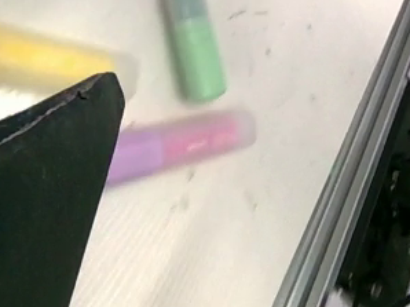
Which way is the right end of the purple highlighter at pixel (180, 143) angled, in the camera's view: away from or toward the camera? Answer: away from the camera
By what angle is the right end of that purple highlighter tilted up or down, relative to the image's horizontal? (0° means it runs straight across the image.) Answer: up by 15 deg
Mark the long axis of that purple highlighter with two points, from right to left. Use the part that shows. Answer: (253, 123) and (102, 163)
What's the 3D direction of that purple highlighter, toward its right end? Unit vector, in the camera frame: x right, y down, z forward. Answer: [0.69, -0.20, 0.70]
